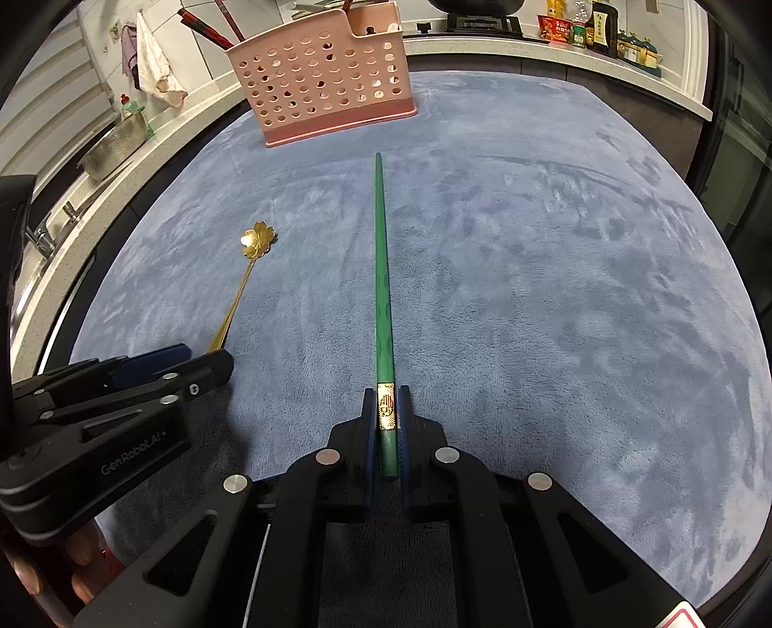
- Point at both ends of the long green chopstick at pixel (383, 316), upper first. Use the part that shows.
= (378, 152) and (389, 479)
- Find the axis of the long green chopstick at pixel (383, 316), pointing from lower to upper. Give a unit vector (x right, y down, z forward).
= [-0.03, -0.82, 0.57]
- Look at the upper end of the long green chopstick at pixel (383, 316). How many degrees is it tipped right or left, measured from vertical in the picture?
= 2 degrees left.
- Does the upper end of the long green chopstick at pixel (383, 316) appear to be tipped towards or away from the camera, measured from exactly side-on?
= Away from the camera.
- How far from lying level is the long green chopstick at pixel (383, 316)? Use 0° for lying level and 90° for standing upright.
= 2 degrees.
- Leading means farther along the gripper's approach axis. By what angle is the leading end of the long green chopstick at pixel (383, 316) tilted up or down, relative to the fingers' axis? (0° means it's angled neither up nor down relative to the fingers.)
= 43 degrees up.
